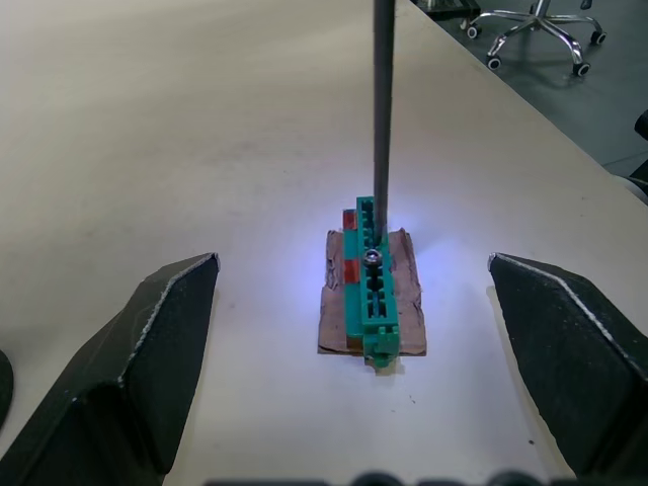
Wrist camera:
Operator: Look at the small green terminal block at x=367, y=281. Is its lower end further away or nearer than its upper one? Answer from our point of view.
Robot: nearer
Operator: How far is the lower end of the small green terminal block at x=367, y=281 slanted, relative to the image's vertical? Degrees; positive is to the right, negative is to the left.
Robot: 9
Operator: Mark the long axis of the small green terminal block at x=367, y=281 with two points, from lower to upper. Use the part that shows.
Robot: x=381, y=367 and x=353, y=198
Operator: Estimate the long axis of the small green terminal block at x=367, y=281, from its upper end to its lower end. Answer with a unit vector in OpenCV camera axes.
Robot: (0.08, 0.78, -0.61)
